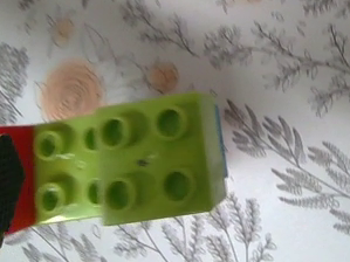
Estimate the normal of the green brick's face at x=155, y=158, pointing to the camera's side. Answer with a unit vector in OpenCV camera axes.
(-0.21, -0.08, -0.97)
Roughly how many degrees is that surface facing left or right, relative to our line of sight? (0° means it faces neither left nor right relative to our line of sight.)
14 deg left
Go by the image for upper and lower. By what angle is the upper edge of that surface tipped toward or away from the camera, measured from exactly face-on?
2 deg away from the camera
